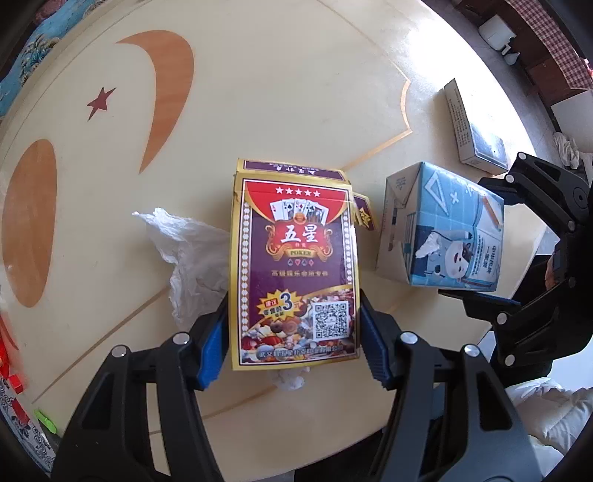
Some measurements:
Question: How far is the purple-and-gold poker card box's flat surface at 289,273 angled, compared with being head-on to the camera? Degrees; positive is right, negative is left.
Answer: 13

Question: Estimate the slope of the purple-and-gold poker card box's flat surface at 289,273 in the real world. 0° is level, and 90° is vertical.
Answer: 17°.

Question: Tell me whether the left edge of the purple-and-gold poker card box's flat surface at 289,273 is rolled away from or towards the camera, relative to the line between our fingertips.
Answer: Towards the camera.

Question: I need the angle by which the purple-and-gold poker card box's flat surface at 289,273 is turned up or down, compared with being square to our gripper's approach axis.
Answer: 30° up.

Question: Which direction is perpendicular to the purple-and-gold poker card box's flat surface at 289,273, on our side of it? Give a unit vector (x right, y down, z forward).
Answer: [0.25, -0.23, -0.94]

